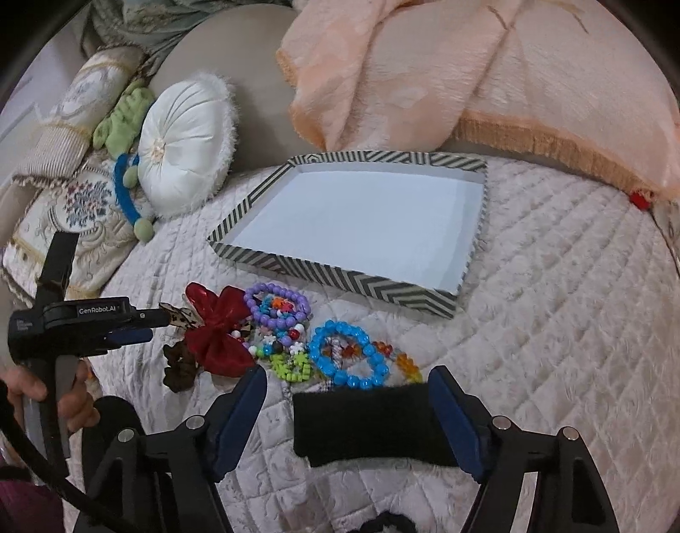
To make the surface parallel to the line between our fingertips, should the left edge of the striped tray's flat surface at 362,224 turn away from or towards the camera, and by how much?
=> turn it towards the camera by 16°
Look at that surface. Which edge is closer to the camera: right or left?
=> right
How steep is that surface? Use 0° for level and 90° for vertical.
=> 1°
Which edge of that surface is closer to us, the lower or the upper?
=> lower
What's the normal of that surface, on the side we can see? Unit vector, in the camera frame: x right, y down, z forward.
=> x=-0.28, y=-0.66, z=-0.70
